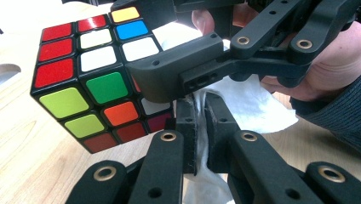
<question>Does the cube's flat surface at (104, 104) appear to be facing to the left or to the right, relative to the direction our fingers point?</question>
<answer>To the right</answer>
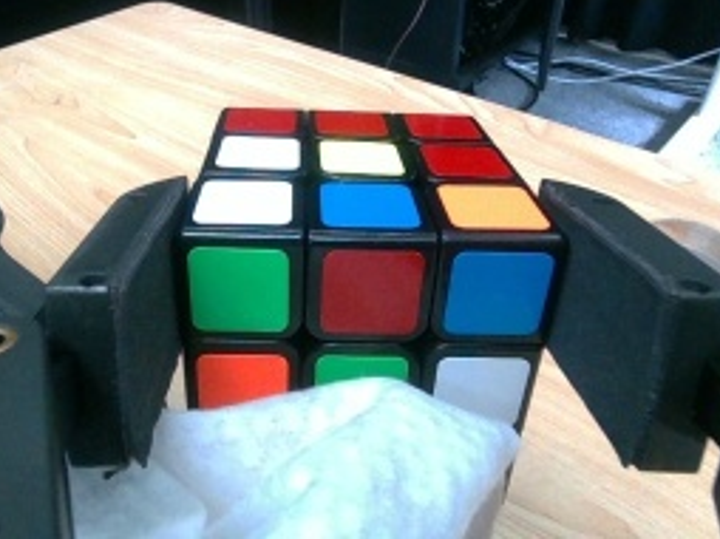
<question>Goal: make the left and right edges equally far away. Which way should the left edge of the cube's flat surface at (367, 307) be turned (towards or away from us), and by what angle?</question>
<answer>Turn it away from us by 8 degrees</answer>
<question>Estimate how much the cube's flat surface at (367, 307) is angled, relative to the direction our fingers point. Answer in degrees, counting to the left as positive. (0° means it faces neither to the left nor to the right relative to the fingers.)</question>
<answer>-1</answer>
